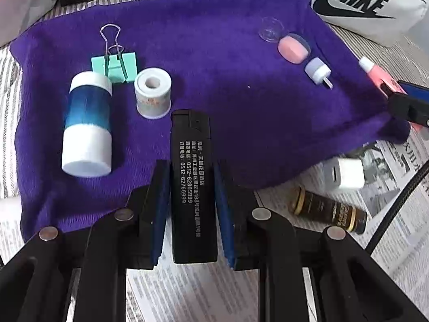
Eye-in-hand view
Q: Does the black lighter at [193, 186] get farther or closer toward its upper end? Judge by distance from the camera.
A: Farther
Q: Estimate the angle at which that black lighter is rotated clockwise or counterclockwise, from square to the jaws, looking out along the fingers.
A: Counterclockwise by 3 degrees
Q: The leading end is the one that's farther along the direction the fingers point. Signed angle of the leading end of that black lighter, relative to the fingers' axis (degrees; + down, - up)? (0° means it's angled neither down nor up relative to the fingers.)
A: -46
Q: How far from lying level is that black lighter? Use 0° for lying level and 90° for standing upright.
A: 4 degrees
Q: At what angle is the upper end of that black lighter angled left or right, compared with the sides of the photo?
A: Left by 3 degrees
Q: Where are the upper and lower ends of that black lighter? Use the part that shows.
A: [189, 109] and [197, 263]
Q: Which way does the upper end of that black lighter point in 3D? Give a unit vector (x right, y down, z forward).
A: (-0.08, -0.96, 0.26)
